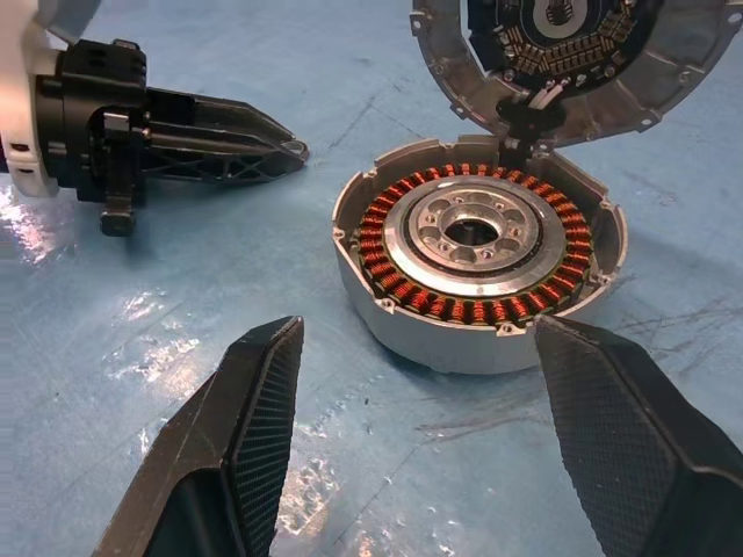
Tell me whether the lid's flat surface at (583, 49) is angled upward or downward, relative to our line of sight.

down

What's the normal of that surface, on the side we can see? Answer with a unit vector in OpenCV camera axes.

[-0.37, 0.71, -0.60]

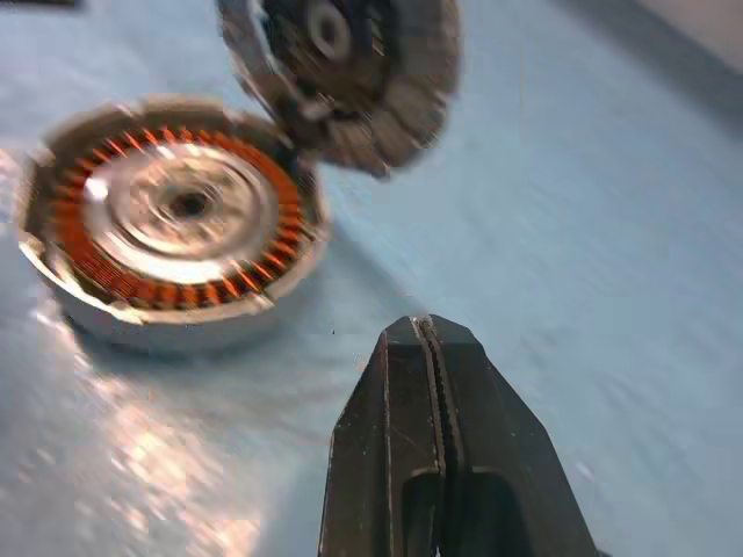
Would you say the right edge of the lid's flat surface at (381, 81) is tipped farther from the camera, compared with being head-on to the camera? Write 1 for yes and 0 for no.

0

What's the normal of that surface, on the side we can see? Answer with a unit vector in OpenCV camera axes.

[-0.69, 0.56, -0.47]

